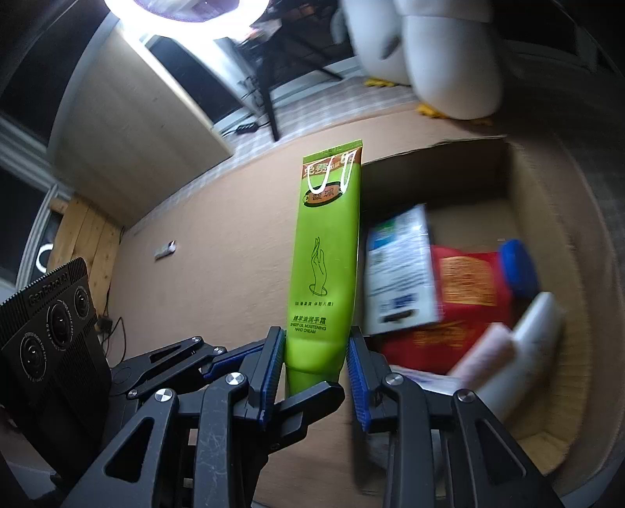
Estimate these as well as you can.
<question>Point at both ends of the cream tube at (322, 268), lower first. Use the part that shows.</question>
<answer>(313, 399) and (329, 137)</answer>
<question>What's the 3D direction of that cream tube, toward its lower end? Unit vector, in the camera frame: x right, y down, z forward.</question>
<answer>x=-0.07, y=0.95, z=-0.31</answer>
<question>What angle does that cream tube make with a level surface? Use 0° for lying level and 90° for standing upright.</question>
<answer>3°</answer>
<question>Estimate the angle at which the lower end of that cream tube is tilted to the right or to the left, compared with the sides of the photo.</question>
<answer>Left by 4°</answer>
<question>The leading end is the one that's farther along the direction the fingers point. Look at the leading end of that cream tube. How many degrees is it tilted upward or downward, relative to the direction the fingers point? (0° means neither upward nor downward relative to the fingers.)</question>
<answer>Up by 61°</answer>
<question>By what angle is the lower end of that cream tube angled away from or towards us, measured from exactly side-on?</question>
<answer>Towards by 20°</answer>
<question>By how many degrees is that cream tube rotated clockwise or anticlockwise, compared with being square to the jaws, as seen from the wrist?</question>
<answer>Clockwise by 4°</answer>
